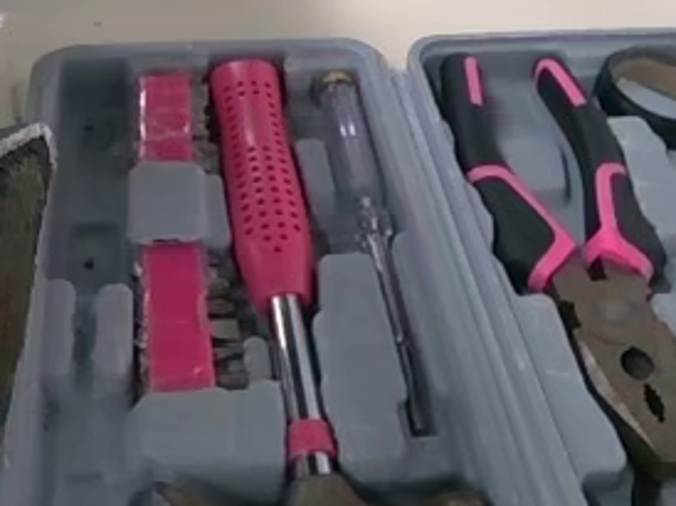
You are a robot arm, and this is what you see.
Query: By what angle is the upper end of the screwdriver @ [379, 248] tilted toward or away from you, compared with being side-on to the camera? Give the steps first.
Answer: Ends: upper [333, 71]; lower [427, 435]
Axis, lower to upper (right, down, forward): [-0.16, -0.76, 0.63]
Result: 40 degrees away
